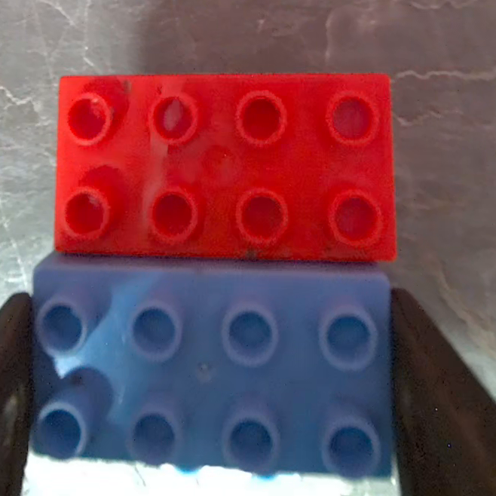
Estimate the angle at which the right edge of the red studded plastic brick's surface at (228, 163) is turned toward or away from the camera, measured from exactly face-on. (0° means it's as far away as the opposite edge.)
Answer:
toward by 3°
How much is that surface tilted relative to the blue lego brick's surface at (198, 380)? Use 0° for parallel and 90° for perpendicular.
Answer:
1°
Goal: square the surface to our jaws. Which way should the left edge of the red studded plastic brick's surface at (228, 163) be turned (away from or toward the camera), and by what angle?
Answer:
turn it toward the camera by 5°
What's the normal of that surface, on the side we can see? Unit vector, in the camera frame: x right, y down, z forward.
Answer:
(-0.02, 0.27, -0.96)
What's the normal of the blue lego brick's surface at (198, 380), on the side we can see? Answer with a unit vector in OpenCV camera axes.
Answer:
(-0.01, 0.28, -0.96)
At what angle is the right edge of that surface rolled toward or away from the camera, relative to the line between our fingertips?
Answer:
toward by 4°
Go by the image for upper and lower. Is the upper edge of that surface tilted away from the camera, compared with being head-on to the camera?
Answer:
no
